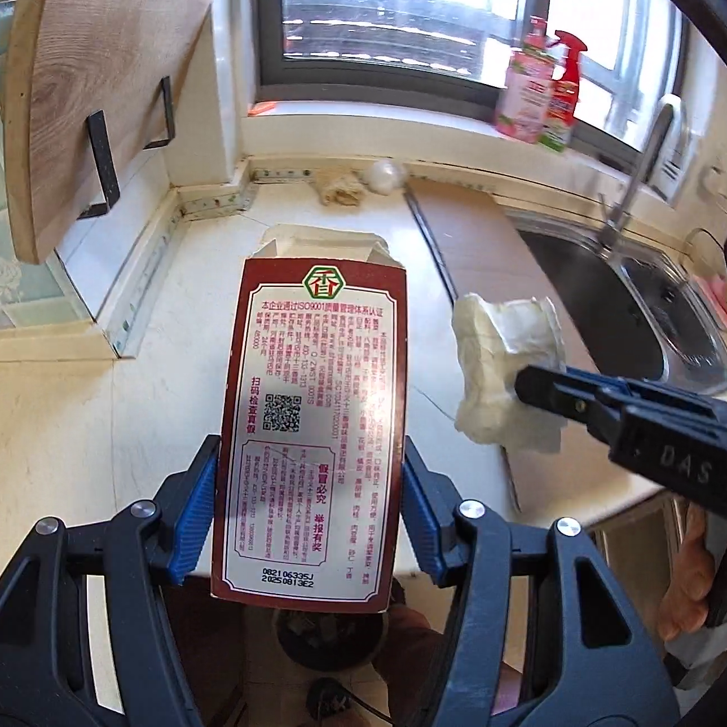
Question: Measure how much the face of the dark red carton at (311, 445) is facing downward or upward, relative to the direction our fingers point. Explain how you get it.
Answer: Normal (right, down, forward): x=0.11, y=-0.22, z=-0.97
Fingers: x=-0.15, y=-0.30, z=0.94
Result: up by 31 degrees

